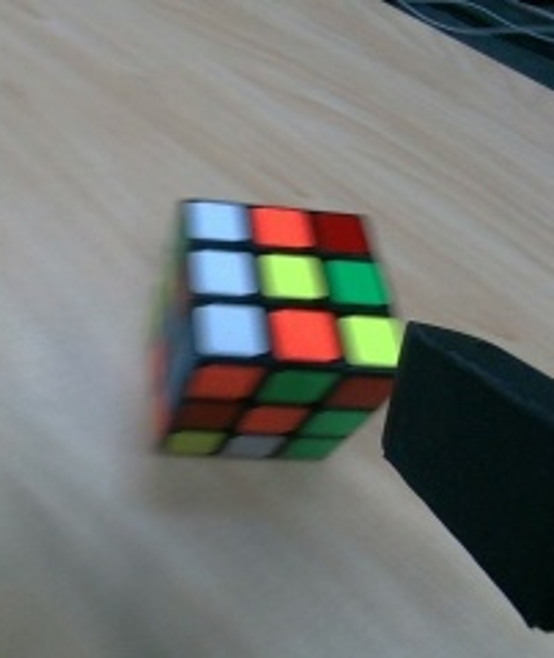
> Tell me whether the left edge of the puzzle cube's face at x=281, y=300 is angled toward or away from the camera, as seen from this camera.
toward the camera
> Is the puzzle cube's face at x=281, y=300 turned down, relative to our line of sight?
no
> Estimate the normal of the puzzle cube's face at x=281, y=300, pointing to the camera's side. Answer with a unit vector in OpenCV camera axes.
x=0.32, y=-0.55, z=-0.77
